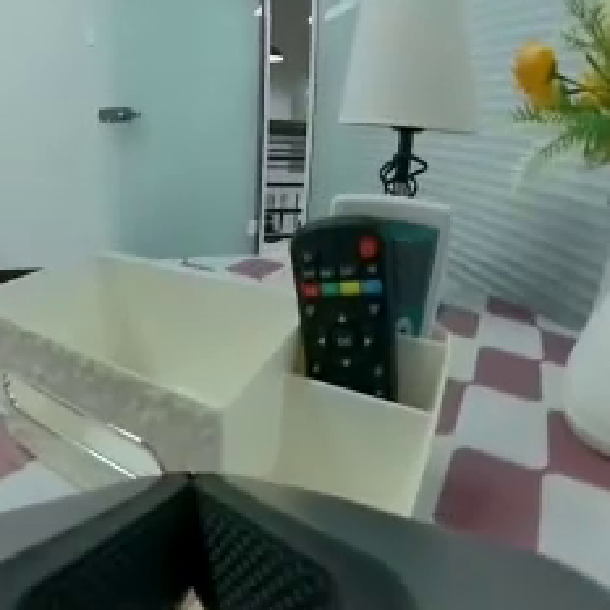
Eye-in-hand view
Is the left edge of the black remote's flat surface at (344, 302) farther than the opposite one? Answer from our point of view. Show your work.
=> Normal (right, down, forward): x=-0.28, y=0.28, z=-0.92
Result: Yes.
